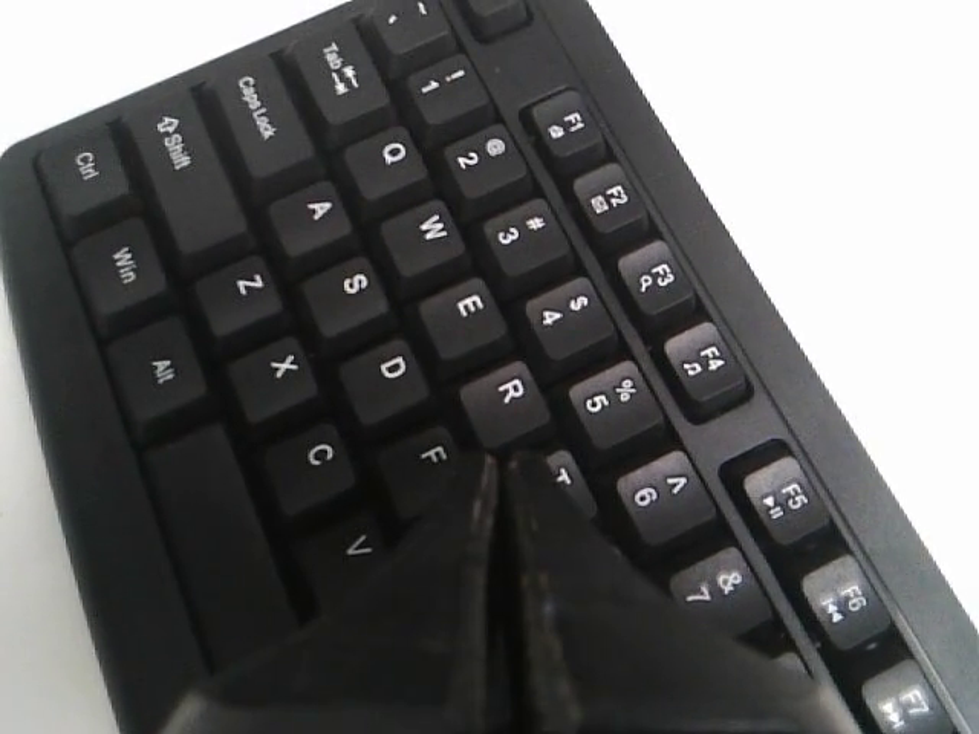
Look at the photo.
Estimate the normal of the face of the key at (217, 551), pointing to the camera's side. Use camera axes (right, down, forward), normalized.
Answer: (-0.13, -0.19, -0.97)
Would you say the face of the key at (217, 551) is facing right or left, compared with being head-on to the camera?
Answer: left
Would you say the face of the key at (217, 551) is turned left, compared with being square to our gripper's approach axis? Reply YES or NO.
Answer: YES
